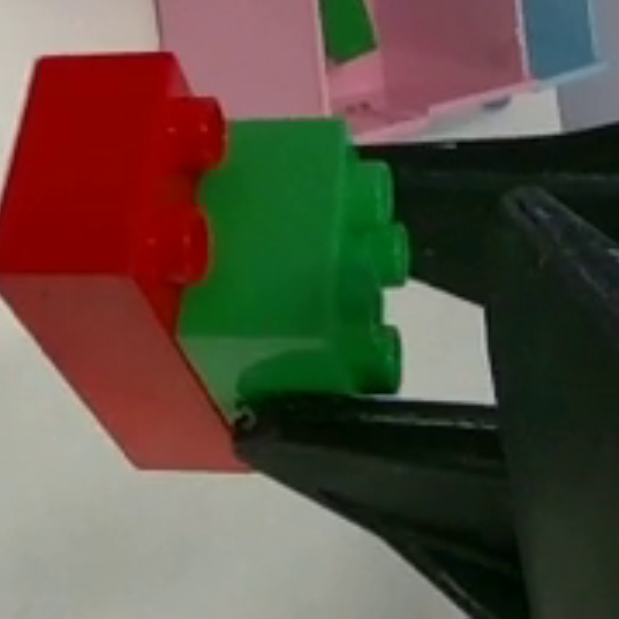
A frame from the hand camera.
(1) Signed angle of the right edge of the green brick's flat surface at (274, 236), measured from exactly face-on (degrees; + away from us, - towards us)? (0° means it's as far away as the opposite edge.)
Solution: -8
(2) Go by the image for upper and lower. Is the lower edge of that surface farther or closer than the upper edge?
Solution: Closer.
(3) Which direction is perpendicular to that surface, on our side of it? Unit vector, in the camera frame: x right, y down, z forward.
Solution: x=-0.10, y=-0.40, z=-0.91
